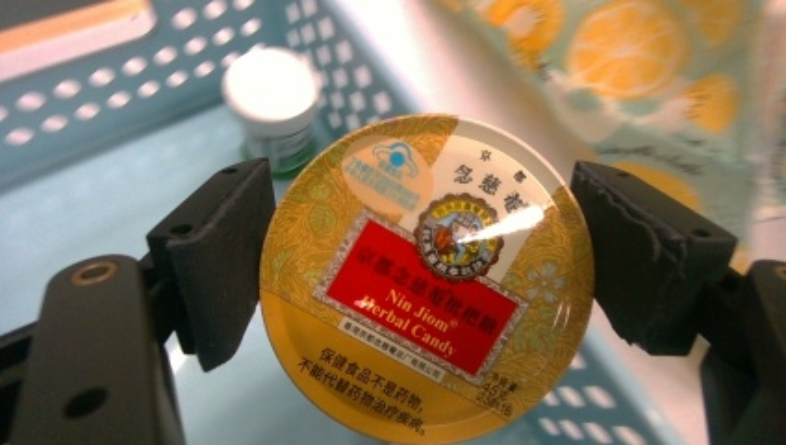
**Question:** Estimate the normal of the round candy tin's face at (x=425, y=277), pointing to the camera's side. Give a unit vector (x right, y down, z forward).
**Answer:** (0.04, 0.05, -1.00)

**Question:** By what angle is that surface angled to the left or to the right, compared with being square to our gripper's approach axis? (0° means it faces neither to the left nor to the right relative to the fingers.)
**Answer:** 3° right.

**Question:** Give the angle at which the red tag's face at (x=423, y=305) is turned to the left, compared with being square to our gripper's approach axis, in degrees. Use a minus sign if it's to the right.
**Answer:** -2

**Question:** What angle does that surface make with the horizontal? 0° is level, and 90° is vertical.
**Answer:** 26°.

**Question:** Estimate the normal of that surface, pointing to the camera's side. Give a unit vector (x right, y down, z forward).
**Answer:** (0.04, 0.07, -1.00)

